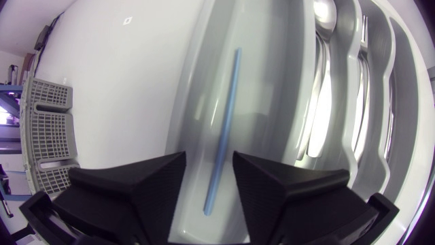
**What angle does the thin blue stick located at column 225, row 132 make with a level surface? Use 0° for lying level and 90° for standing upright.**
0°

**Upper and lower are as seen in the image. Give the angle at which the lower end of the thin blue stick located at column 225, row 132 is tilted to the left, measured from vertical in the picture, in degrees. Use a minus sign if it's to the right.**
11

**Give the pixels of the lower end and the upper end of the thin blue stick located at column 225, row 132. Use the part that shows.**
column 207, row 215 and column 239, row 47

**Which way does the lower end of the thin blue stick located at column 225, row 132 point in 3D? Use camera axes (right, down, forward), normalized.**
(-0.19, 0.98, 0.01)

